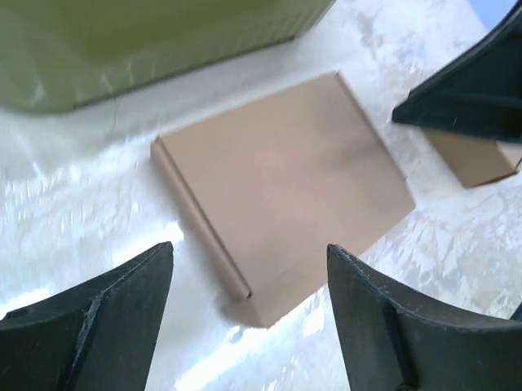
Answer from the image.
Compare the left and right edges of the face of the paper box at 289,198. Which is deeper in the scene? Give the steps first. Normal (right, down, forward): x=0.38, y=-0.28, z=-0.88
Result: The right edge
